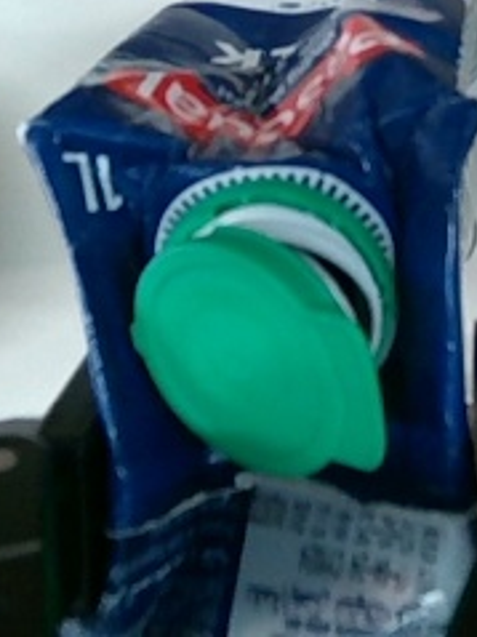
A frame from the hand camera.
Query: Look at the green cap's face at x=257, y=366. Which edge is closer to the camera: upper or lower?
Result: The upper edge.
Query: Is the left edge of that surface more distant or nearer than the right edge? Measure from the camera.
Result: More distant.
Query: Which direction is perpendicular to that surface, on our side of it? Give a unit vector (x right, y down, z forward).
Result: x=-0.33, y=0.48, z=-0.81
